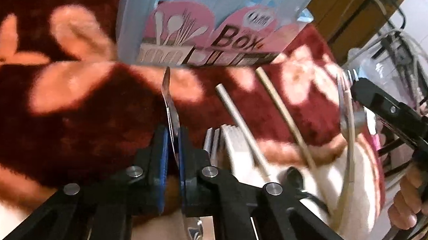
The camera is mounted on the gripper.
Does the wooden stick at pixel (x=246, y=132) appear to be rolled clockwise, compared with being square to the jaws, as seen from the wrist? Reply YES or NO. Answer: NO
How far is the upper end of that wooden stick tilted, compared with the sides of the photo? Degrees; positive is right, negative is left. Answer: -30
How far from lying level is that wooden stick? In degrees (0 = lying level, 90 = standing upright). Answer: 1°
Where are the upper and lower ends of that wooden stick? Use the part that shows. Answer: (x=217, y=85) and (x=272, y=180)
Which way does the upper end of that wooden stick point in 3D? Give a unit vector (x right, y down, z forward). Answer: [-0.49, -0.86, 0.17]
